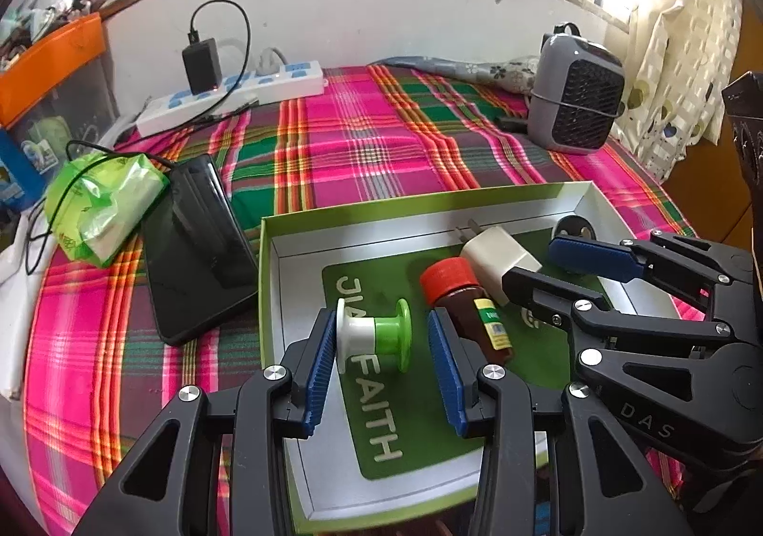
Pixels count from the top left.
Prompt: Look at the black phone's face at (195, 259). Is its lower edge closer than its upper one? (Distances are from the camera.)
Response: Yep

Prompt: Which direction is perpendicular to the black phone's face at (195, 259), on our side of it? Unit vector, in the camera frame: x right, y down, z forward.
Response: x=0.06, y=-0.53, z=-0.85

